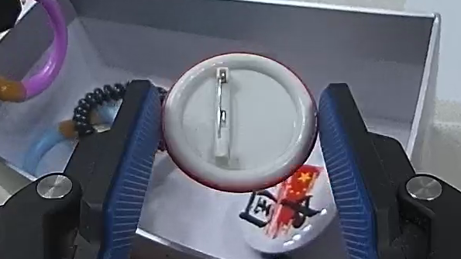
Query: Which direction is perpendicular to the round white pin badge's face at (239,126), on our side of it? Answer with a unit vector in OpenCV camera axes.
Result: [0.03, -0.36, -0.93]
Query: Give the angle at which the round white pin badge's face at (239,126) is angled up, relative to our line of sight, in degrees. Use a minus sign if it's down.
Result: 21
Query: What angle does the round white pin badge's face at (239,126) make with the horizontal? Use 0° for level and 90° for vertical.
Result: 23 degrees
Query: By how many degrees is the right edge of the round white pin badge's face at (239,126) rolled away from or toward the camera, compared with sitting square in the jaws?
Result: 3 degrees away from the camera
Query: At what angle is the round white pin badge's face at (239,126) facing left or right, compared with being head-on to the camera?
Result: 3 degrees right
